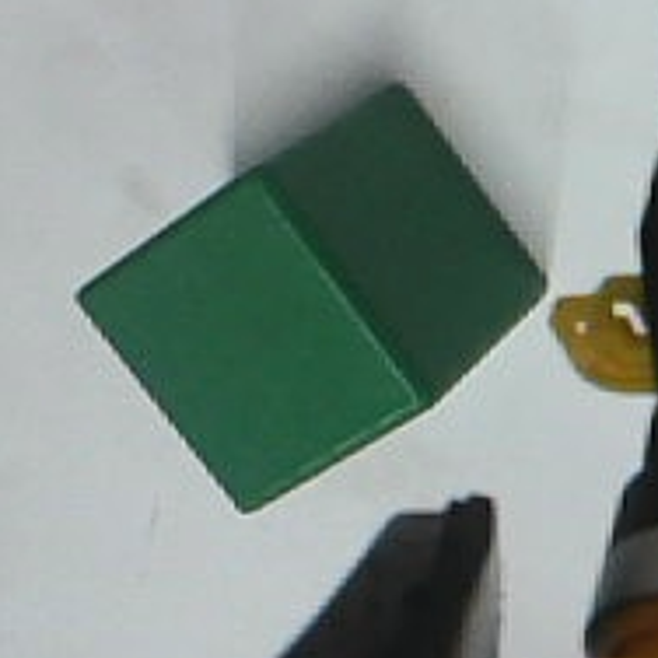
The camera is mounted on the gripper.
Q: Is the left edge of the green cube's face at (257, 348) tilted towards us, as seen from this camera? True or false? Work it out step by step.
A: Normal (right, down, forward): (-0.49, 0.43, -0.76)
Result: False.
